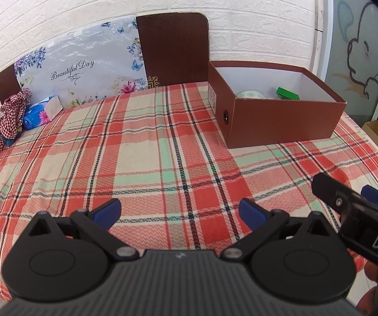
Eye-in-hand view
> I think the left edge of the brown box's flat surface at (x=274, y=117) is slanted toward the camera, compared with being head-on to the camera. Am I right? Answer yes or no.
Yes
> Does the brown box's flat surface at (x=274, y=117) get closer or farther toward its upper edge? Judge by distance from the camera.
Closer
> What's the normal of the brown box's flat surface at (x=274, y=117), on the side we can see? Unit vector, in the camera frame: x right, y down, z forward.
[0.12, 0.75, -0.65]
